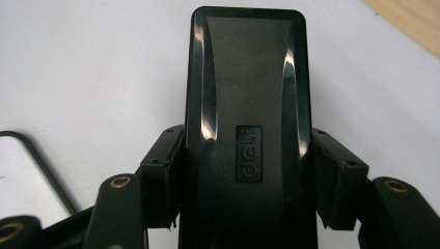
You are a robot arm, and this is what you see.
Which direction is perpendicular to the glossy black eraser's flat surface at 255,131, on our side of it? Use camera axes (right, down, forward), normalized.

(0.00, -0.17, -0.99)

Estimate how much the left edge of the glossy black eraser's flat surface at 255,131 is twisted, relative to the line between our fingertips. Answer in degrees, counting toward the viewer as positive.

-1

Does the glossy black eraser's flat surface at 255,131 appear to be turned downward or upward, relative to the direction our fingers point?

Upward.

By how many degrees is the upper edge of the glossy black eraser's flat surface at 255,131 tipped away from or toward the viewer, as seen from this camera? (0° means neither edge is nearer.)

8° away from the viewer.

